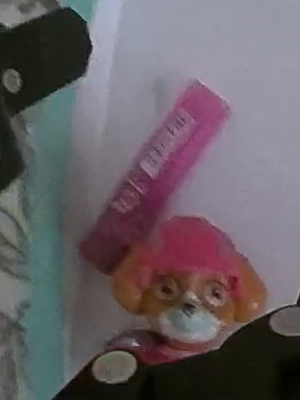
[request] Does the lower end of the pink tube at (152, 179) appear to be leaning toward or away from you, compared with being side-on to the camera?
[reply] Away from me
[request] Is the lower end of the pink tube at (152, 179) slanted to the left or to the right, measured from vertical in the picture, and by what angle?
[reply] To the left by 35°
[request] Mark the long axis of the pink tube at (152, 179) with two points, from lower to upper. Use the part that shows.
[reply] (94, 267) and (214, 93)
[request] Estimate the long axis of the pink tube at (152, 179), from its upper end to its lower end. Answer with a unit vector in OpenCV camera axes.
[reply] x=-0.57, y=0.79, z=0.22
